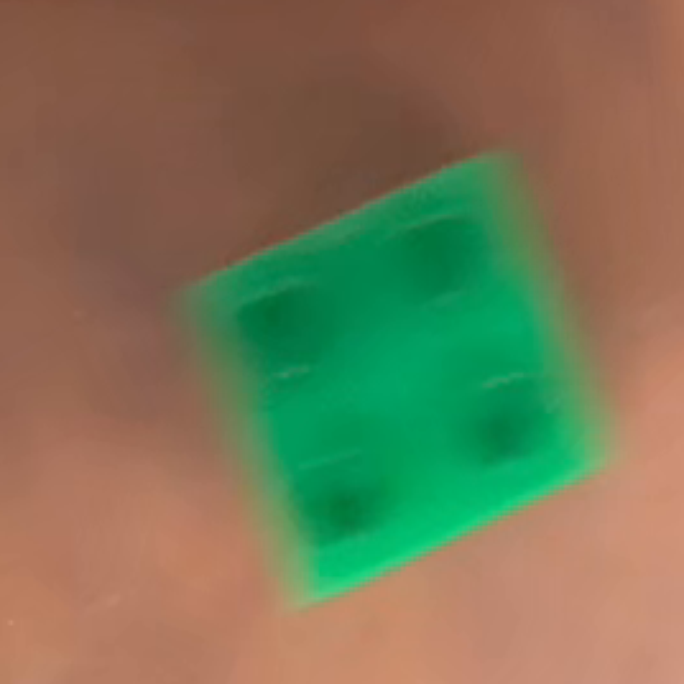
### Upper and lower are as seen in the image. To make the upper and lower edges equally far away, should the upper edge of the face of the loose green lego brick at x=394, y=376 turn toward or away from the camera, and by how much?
turn it 7° away from the camera

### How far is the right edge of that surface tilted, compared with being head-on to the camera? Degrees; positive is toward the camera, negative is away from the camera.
8

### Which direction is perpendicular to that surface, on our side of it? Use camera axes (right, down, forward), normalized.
[-0.16, 0.11, -0.98]

